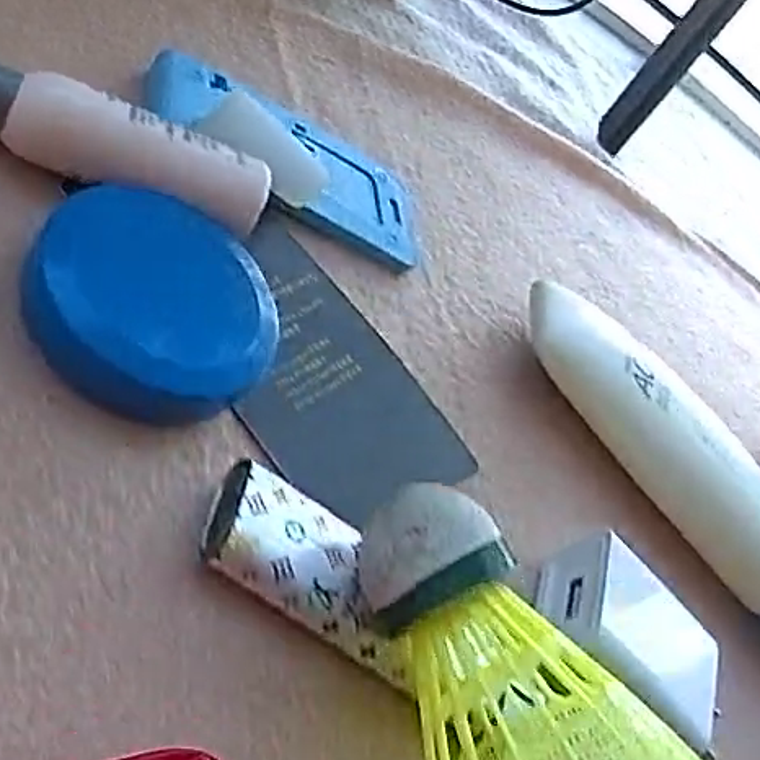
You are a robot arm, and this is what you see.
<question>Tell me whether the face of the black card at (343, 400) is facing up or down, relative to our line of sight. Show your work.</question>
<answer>Normal (right, down, forward): [0.55, -0.51, -0.66]
Result: up</answer>
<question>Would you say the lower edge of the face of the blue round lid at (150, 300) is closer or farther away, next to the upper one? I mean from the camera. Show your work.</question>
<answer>Normal (right, down, forward): [0.61, -0.48, -0.63]
Result: closer</answer>
